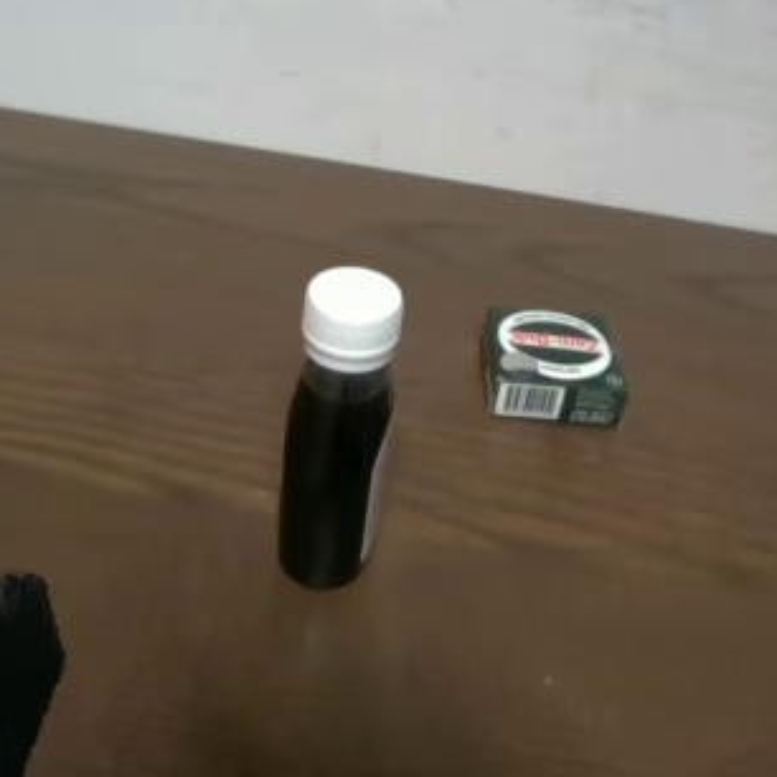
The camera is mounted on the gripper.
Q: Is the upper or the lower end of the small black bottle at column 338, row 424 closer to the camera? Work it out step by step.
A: Ends: upper column 354, row 267; lower column 322, row 588
Axis, lower to upper (right, down, forward): (0.11, -0.85, -0.51)
Result: the upper end
